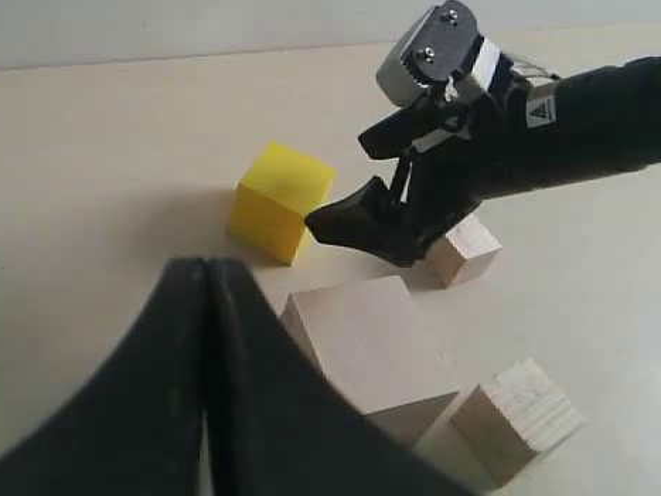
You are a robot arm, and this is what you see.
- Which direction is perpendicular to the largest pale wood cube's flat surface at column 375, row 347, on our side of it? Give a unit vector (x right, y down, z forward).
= [0.27, -0.61, -0.74]
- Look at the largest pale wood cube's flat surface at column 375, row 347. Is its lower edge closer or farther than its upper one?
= closer
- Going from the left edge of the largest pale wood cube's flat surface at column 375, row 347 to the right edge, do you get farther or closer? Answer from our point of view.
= farther
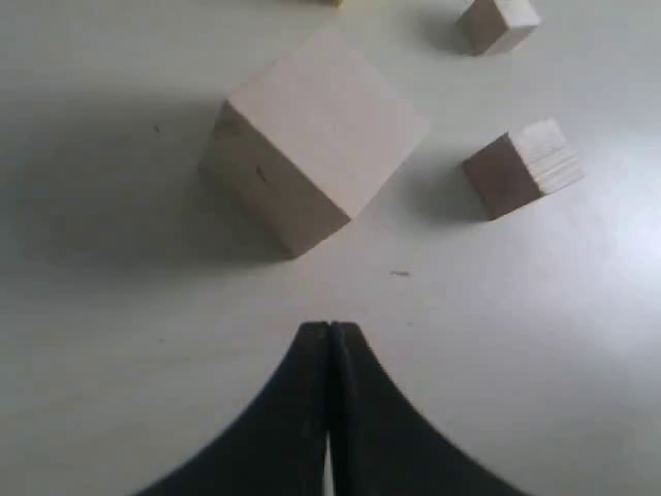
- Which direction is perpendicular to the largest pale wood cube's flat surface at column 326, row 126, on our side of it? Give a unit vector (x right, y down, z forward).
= [0.39, -0.29, -0.87]
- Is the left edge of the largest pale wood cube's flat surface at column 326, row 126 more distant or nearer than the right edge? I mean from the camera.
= nearer
